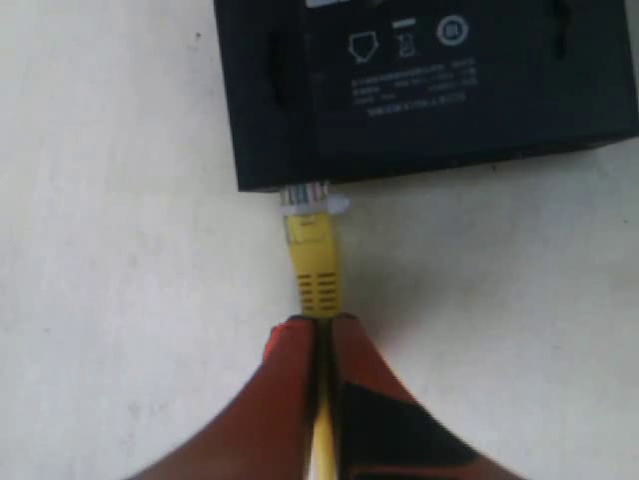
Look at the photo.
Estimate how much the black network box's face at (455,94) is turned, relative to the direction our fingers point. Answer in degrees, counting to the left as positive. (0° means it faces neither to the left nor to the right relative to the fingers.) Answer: 11
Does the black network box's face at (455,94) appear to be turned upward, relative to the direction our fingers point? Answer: yes
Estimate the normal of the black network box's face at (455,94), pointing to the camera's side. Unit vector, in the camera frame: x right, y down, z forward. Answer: [-0.18, 0.09, -0.98]
